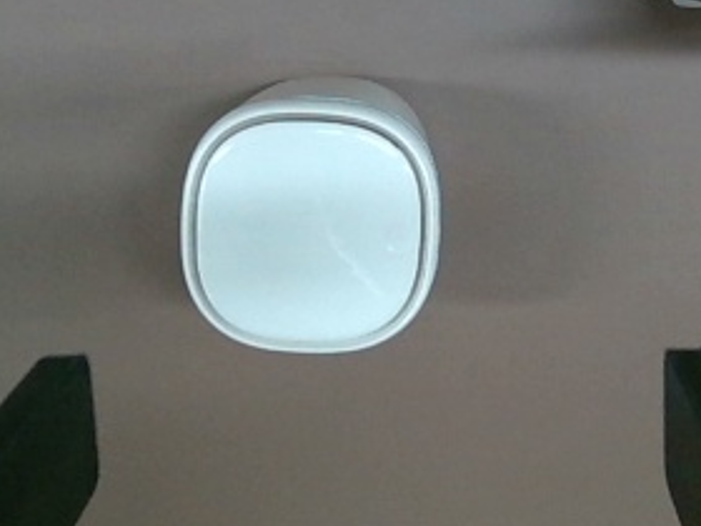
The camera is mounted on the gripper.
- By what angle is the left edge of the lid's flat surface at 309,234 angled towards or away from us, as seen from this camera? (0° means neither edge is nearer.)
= away by 7 deg
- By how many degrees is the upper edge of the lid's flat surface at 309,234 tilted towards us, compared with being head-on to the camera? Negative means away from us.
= 16
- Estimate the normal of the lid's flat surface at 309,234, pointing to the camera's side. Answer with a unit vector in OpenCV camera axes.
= (-0.07, 0.30, -0.95)
